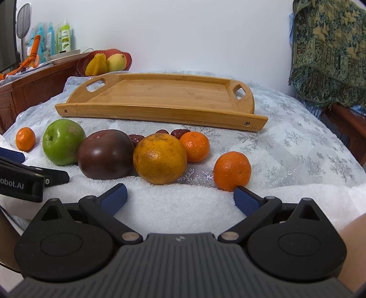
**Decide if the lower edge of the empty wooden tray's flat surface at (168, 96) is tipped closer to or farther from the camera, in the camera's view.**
Closer

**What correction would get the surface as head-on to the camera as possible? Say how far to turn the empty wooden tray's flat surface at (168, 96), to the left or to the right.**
Turn it 1° left

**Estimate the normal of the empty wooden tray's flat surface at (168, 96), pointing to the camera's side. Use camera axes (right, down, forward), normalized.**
(0.04, -0.82, -0.57)

